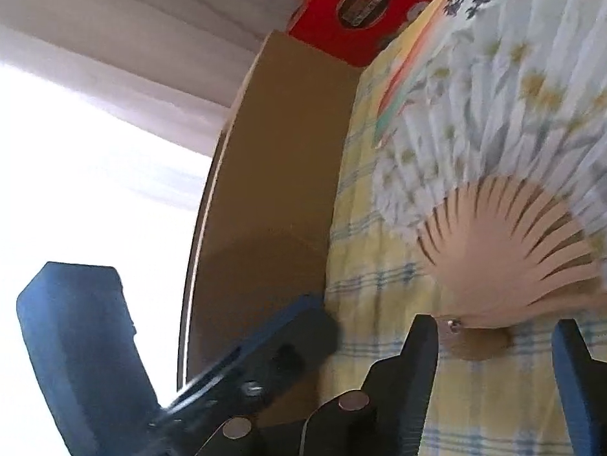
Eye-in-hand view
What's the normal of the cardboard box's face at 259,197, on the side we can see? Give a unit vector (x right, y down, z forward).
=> [0.36, -0.23, -0.90]
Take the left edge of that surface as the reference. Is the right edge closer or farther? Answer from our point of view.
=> farther
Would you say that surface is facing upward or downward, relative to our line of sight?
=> up
